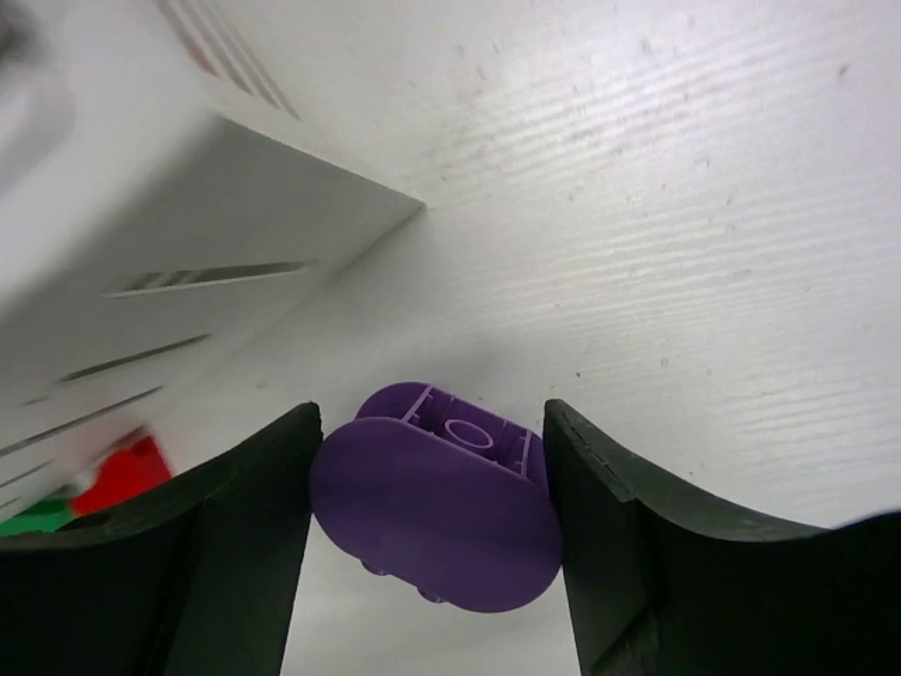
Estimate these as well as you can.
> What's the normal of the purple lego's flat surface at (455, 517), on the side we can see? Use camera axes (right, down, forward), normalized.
(-0.10, 0.02, -1.00)
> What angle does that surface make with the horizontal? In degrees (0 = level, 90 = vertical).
8 deg.
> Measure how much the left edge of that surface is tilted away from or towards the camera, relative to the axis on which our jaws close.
5 deg away from the camera.
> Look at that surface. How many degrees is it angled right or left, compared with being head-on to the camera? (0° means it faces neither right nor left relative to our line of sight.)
5 deg left.
